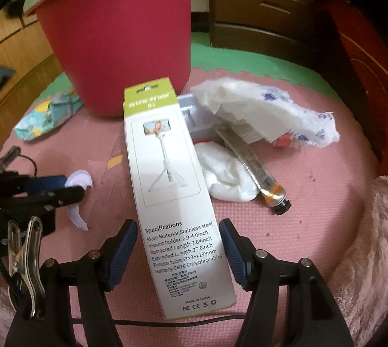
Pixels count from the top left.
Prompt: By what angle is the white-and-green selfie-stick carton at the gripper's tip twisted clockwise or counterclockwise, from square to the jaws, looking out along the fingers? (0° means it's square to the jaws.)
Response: CCW by 18°

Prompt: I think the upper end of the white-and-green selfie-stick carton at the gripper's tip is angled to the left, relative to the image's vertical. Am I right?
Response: yes

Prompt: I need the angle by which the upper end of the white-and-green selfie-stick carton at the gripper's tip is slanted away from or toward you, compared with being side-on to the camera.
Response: away by 21°

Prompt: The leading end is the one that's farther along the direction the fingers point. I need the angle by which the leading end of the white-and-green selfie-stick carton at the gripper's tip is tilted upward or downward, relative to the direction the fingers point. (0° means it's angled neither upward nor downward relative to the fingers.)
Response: up by 56°

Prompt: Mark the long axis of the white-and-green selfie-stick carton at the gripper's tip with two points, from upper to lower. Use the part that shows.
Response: (142, 82) and (204, 315)

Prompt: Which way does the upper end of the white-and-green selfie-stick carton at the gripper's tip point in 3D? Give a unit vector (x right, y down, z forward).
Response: x=-0.29, y=-0.90, z=0.32

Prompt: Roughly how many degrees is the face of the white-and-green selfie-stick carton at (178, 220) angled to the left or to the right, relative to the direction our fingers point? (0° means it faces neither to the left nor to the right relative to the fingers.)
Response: left by 2°

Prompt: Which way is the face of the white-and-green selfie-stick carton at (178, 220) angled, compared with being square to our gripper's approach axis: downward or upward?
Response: up

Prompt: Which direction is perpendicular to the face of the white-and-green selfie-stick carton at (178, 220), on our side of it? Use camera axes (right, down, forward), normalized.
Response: x=0.06, y=-0.35, z=-0.94

